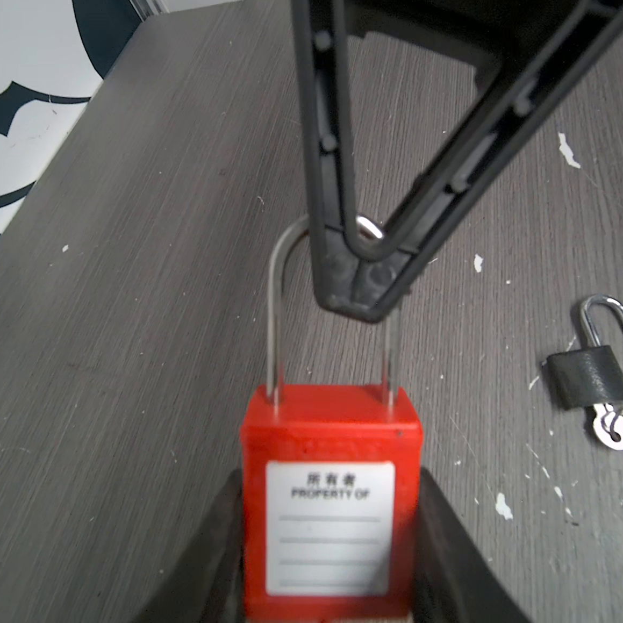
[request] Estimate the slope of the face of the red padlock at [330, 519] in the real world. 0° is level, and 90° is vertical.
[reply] 32°
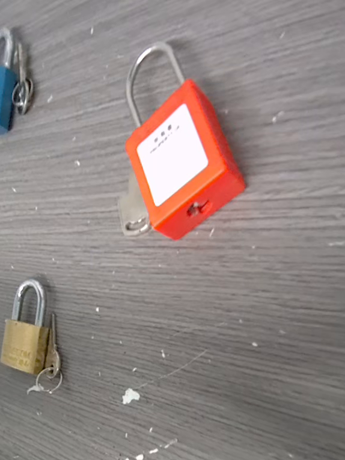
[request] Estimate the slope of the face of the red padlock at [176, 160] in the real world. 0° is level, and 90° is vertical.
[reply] 1°
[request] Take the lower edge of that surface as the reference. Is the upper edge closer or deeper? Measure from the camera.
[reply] Deeper
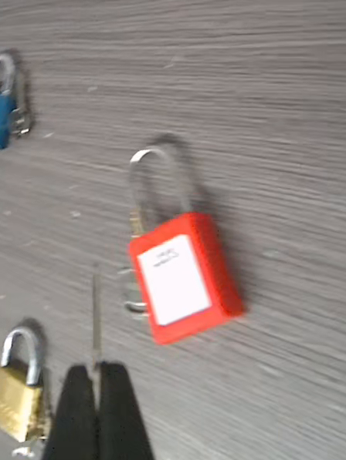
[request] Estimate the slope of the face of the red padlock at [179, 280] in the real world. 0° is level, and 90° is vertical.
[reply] 1°
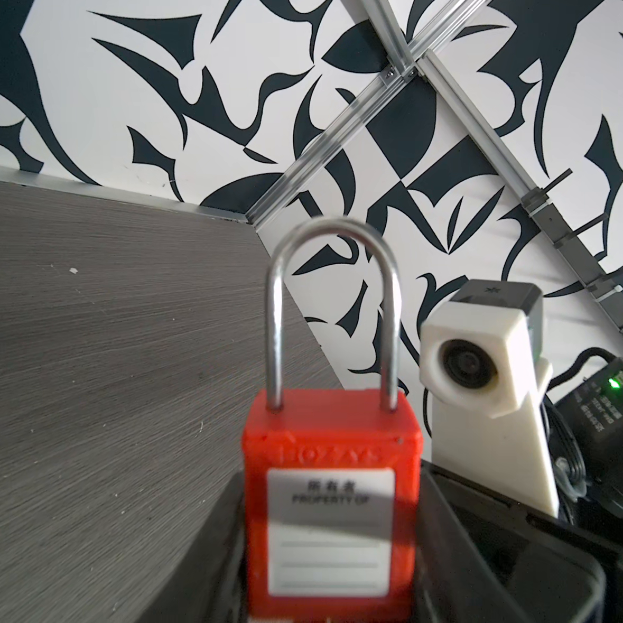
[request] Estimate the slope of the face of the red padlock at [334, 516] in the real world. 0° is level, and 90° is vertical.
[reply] 72°
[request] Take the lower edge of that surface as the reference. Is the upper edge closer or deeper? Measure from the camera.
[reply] Closer
